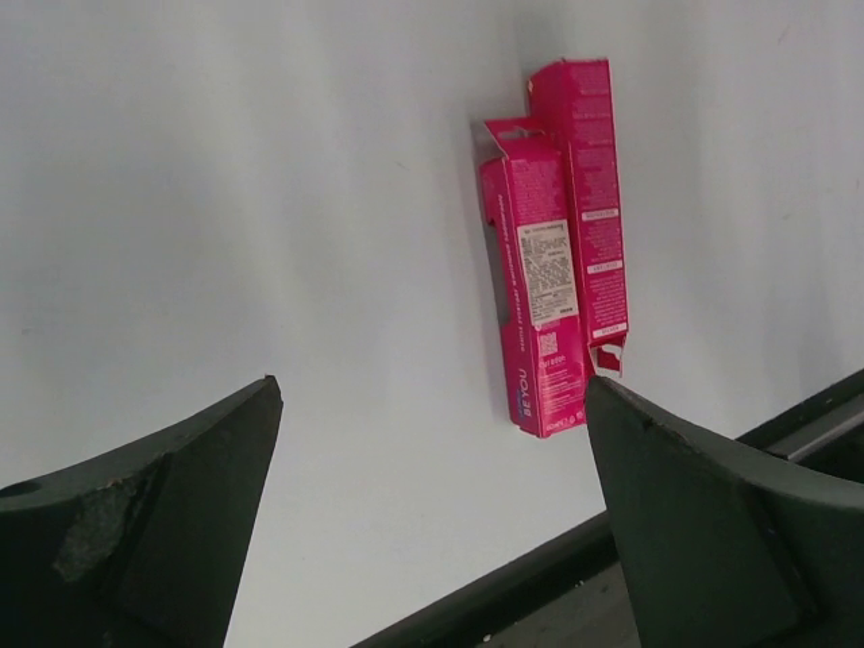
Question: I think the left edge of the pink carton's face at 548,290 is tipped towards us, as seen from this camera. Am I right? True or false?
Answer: True.

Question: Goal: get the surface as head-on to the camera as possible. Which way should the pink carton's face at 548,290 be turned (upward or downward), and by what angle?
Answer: Turn it 1° up.

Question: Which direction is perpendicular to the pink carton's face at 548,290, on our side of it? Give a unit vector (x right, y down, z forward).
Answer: [0.46, 0.07, -0.88]

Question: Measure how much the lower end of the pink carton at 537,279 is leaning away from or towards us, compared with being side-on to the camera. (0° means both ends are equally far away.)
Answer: 8° away.

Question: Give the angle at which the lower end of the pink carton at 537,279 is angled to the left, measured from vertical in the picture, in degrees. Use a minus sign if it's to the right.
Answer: -7

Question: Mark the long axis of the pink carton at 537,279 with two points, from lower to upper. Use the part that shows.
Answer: 556,436 and 517,116

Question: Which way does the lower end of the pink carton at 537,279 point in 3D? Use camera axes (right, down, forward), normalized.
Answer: [0.16, 0.97, 0.18]

